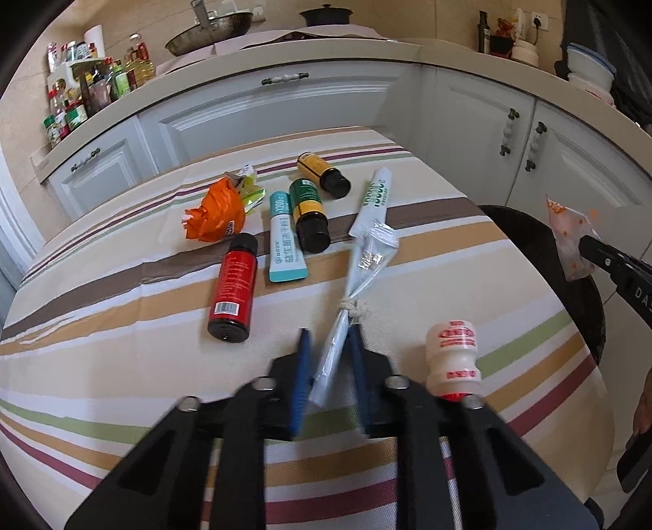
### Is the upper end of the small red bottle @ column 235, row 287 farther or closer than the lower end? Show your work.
Ends: upper column 247, row 233; lower column 226, row 341
Axis, lower to upper (right, down, forward): (-0.07, -0.72, 0.69)
Result: Farther.

